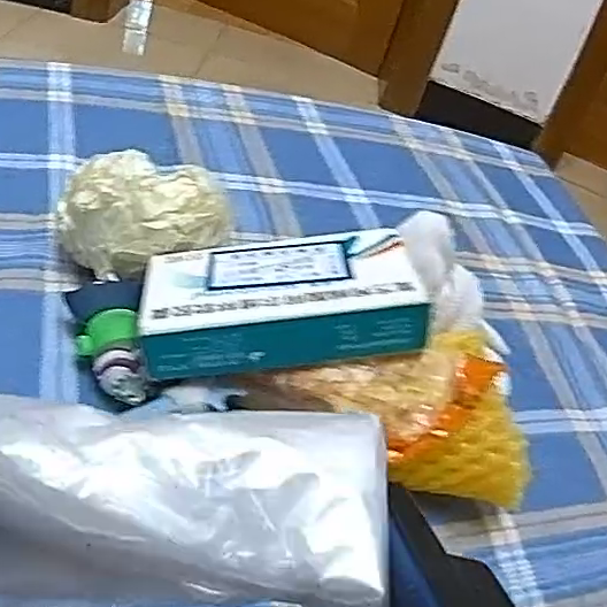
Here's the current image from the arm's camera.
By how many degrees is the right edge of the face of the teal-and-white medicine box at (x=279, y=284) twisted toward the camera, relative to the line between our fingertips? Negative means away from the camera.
9

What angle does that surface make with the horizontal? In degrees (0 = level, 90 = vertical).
22 degrees

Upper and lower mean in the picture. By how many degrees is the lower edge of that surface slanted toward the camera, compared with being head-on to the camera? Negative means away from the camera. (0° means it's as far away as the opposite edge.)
58

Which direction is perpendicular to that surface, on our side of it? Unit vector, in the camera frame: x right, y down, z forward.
(-0.04, -0.84, -0.55)

